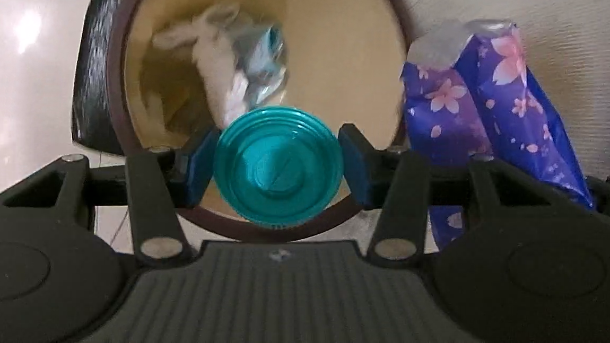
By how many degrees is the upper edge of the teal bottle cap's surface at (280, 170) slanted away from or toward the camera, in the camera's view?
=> Toward by 3 degrees
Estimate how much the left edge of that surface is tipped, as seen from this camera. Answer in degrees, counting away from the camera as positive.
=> -1
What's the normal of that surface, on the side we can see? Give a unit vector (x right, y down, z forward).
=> [0.08, 0.05, -1.00]
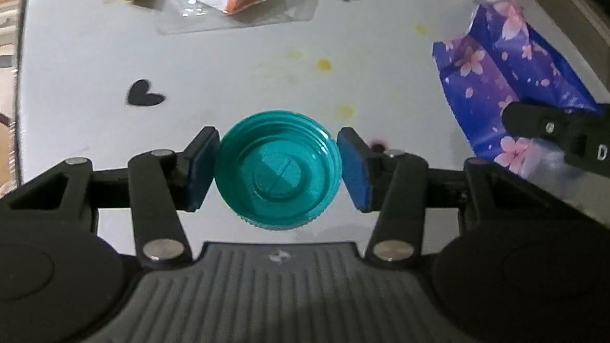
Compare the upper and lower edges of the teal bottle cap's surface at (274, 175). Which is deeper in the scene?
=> Upper
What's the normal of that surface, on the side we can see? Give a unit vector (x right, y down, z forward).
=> [0.08, -0.24, -0.97]
